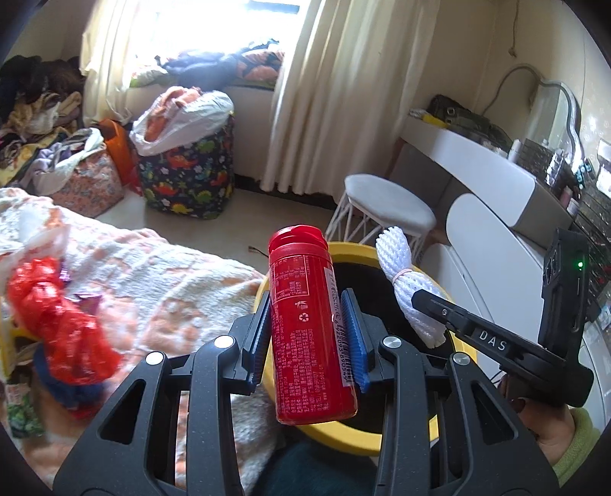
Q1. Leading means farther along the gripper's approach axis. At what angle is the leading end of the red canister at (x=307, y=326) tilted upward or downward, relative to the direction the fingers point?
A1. up by 41°

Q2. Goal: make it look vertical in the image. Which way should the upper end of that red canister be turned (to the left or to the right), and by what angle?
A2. turn it right by 5°

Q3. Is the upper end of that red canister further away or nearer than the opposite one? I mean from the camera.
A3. further away

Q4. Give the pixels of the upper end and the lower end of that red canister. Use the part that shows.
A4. (x=299, y=226) and (x=315, y=424)

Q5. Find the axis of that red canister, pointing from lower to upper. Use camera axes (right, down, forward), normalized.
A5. (-0.07, -0.84, 0.54)

